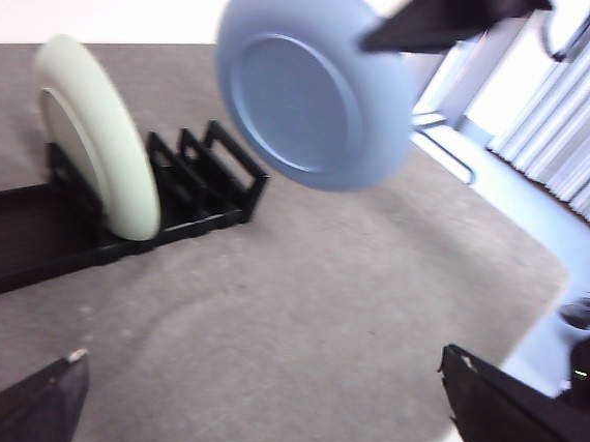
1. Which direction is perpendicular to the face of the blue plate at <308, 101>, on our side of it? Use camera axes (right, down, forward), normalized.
x=-0.61, y=0.61, z=-0.51
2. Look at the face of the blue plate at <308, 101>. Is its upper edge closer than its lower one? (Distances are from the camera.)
Yep.
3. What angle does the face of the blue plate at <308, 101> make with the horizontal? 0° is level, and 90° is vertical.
68 degrees.
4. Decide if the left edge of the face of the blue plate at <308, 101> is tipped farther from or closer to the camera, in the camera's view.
Farther.
